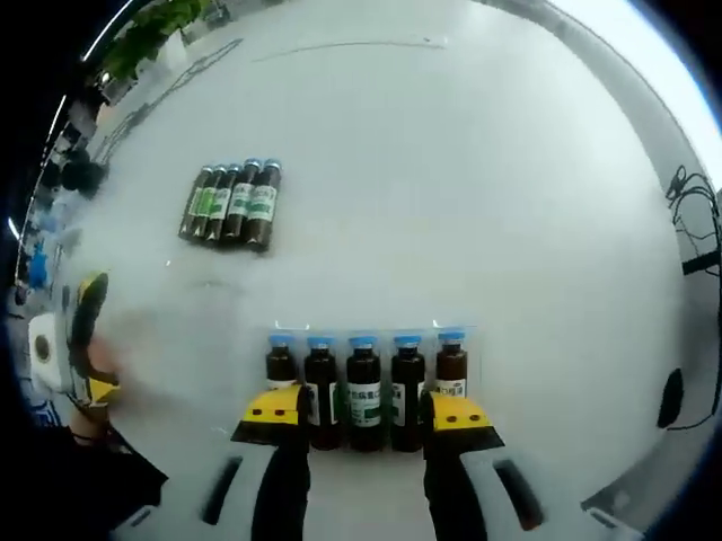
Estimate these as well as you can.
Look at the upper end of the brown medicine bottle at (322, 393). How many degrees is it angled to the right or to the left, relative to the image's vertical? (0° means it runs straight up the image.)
3 degrees left
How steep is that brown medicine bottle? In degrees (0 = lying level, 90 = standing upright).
6 degrees
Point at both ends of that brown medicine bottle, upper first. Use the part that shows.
(320, 337) and (326, 449)
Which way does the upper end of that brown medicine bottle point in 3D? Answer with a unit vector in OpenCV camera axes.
(-0.03, -0.95, 0.31)
